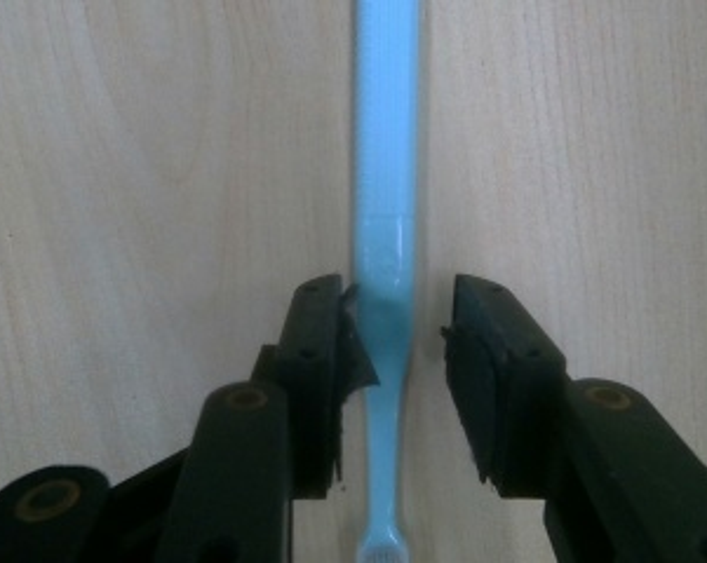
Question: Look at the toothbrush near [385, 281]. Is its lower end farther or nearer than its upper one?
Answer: farther

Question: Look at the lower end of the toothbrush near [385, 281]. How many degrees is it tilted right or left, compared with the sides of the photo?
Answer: 0 deg

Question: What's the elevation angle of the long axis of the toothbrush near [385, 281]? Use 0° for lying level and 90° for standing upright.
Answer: 1 deg

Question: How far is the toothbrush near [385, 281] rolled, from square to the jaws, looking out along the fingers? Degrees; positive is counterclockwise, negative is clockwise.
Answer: 1

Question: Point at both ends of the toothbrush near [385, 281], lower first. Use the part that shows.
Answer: [383, 562] and [385, 0]

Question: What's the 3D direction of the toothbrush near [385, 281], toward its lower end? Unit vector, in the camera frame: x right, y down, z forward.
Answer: (0.01, 0.98, 0.19)

